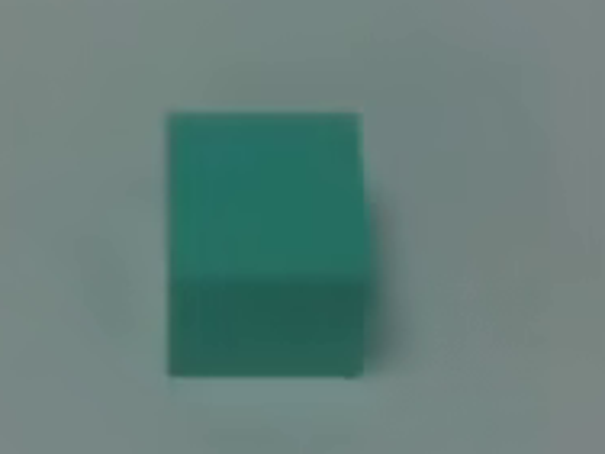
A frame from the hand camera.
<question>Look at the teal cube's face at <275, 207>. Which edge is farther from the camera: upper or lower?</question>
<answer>The upper edge.</answer>
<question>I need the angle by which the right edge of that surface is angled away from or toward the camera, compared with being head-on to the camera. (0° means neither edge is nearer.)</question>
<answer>Away from the camera by 5°.</answer>
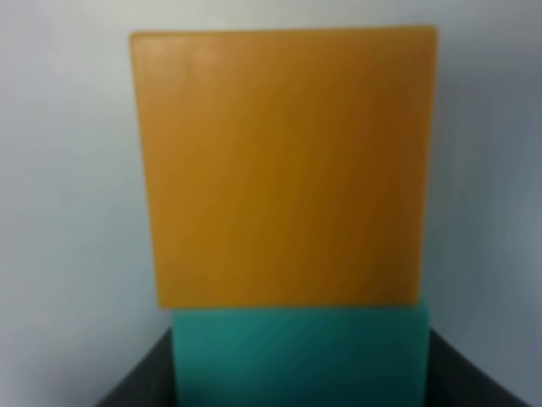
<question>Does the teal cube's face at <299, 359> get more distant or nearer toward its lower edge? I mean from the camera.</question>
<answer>More distant.</answer>
